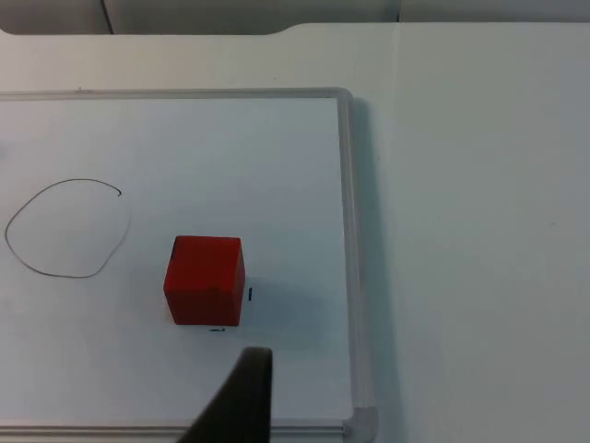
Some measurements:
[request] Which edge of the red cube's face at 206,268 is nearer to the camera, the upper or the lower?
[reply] lower
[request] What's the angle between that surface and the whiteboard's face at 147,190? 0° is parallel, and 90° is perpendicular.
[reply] 1 deg
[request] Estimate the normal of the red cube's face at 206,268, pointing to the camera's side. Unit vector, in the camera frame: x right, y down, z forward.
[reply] [-0.02, -0.65, -0.76]
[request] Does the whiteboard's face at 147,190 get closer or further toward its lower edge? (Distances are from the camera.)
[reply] closer
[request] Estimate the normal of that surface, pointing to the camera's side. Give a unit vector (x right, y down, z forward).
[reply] [-0.02, -0.67, -0.74]
